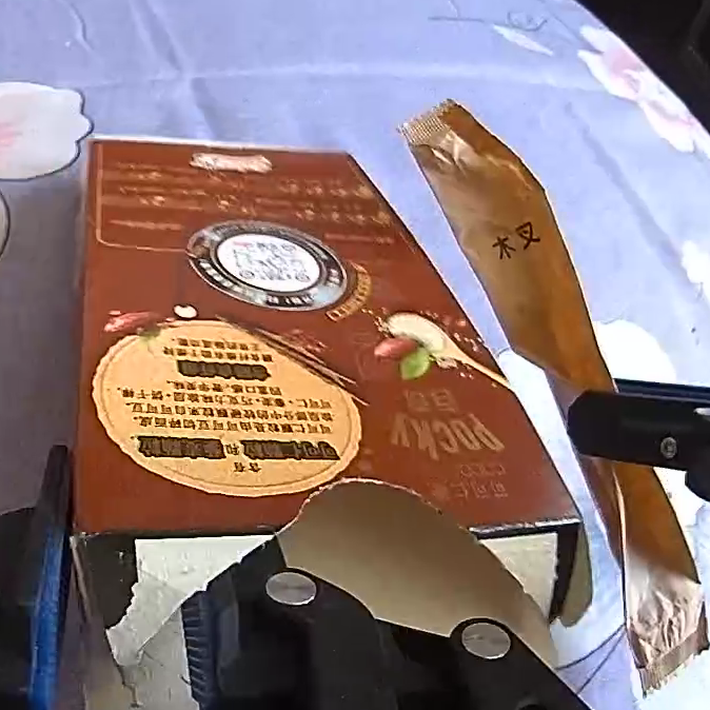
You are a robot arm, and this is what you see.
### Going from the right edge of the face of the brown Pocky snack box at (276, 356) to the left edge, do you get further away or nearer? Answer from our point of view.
Nearer

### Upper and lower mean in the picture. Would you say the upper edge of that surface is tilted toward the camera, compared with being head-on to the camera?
No

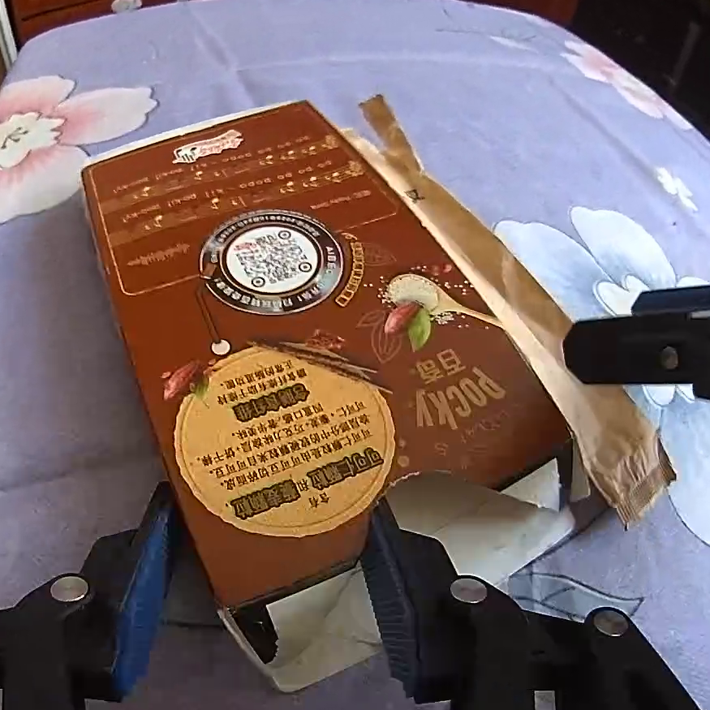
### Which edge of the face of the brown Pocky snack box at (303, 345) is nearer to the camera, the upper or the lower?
Lower

